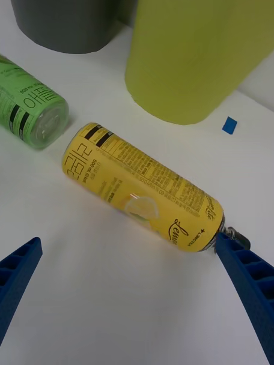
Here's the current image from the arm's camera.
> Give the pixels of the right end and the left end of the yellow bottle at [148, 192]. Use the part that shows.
[232, 247] and [71, 141]
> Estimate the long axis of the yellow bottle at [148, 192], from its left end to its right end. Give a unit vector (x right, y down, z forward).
x=0.84, y=0.55, z=0.01
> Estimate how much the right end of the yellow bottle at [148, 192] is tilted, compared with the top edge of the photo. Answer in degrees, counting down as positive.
33
